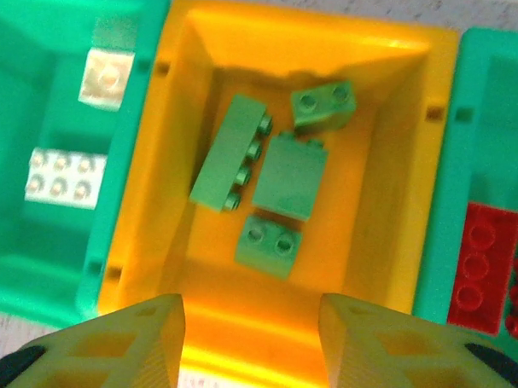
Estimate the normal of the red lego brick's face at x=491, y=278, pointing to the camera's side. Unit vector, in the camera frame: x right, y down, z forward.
x=-0.16, y=-0.02, z=-0.99
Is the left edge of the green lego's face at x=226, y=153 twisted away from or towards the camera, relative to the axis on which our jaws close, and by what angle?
5 degrees away from the camera.
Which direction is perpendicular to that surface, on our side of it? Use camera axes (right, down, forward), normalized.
x=-0.06, y=-0.04, z=-1.00
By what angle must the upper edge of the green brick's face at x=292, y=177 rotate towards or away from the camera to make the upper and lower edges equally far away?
Turn it 6 degrees towards the camera.
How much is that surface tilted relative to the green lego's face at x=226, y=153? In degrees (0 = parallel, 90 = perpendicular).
2 degrees.
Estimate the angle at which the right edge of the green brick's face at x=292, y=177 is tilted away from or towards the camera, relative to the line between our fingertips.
7 degrees towards the camera.
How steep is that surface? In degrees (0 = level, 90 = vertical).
0 degrees.
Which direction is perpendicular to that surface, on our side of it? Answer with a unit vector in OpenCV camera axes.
x=-0.09, y=-0.06, z=-0.99
